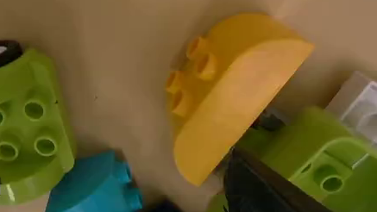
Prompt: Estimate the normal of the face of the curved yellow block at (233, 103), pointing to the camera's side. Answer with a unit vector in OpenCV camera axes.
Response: x=0.08, y=0.42, z=-0.90

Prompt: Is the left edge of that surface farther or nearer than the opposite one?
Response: Nearer.

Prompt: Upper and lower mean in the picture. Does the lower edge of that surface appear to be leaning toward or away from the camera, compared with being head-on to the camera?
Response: Away from the camera.

